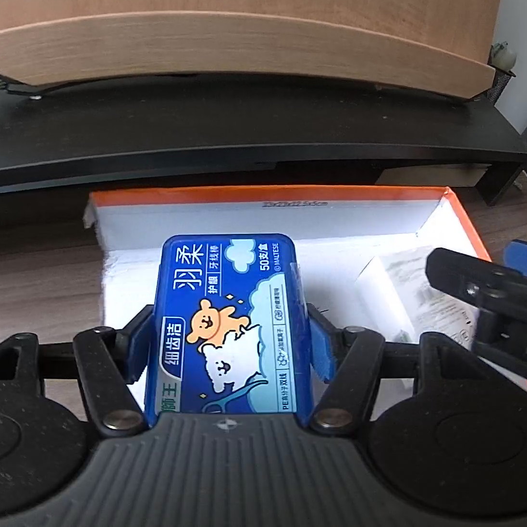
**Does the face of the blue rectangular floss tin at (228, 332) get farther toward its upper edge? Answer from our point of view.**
Yep.

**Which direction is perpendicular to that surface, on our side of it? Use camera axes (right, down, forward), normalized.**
x=0.05, y=-0.53, z=-0.85

